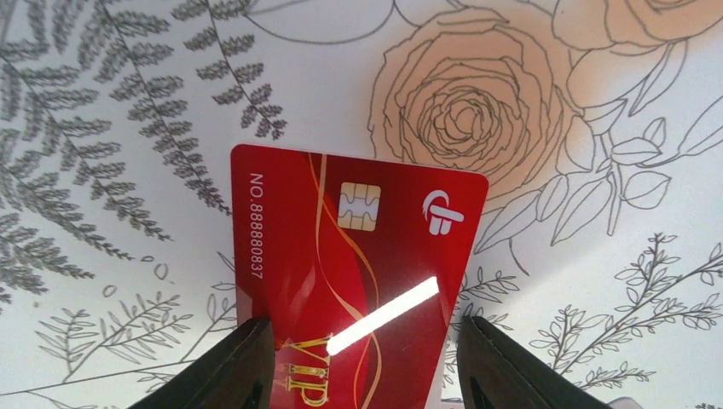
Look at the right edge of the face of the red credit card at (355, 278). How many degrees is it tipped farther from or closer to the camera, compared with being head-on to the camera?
closer to the camera by 4 deg
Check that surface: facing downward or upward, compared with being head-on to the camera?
downward
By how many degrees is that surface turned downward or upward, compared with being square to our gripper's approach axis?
0 deg
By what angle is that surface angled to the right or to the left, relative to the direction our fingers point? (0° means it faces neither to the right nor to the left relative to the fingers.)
0 deg
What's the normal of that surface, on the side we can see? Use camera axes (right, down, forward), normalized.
(-0.04, 0.42, -0.90)
